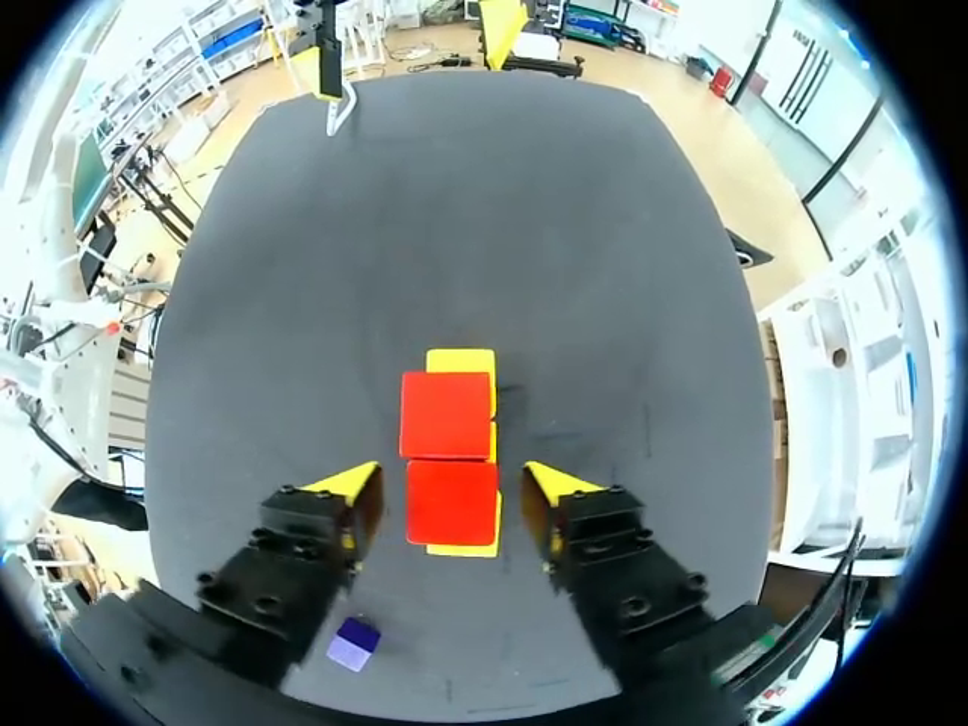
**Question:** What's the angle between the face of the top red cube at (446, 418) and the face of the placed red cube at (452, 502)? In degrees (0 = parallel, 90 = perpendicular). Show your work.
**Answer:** Normal (right, down, forward): [0.07, -0.25, -0.97]
Other normal: [0.07, -0.21, -0.98]
Result: 3°

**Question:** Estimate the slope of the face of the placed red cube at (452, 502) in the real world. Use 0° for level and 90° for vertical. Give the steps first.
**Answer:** Normal (right, down, forward): [0.07, -0.21, -0.98]
Up: [0.05, -0.25, -0.97]
Result: 3°

